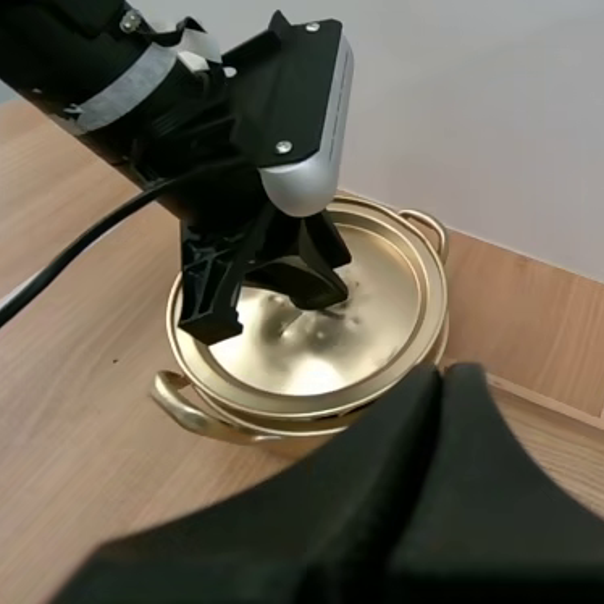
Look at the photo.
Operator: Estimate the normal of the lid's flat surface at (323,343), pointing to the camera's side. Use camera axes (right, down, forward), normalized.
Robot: (-0.14, -0.61, -0.78)
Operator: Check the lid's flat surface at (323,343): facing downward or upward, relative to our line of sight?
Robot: Upward.
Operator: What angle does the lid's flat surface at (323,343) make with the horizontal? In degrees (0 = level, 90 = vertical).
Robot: 3°.
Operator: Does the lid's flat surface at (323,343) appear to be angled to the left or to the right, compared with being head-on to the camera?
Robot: To the left.
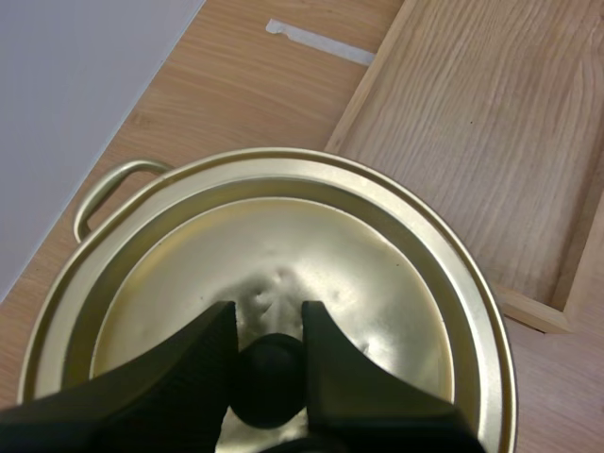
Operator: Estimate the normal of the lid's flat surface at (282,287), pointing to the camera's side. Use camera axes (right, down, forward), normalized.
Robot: (-0.04, -0.16, -0.99)
